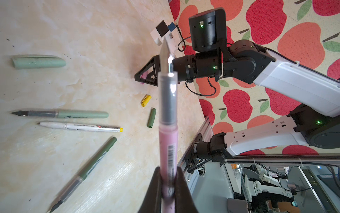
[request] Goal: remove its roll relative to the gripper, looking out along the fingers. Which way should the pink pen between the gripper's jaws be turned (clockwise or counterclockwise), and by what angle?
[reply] turn it 2 degrees clockwise
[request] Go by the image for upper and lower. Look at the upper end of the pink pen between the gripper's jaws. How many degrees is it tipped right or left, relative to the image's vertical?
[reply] 2 degrees left
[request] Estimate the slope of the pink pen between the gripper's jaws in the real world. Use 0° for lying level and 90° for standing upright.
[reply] 22 degrees
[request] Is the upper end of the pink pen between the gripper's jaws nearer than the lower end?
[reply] yes
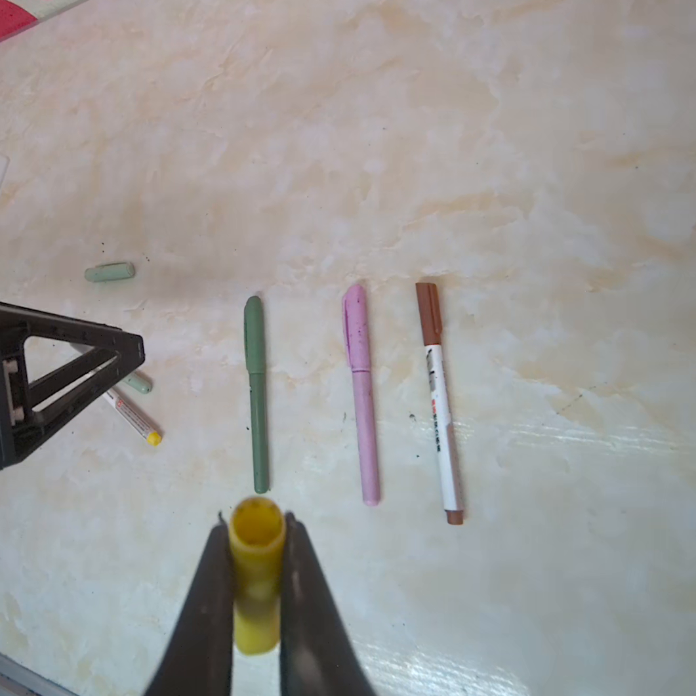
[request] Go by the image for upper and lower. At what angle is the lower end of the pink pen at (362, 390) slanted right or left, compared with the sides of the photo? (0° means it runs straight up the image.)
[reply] 5 degrees right
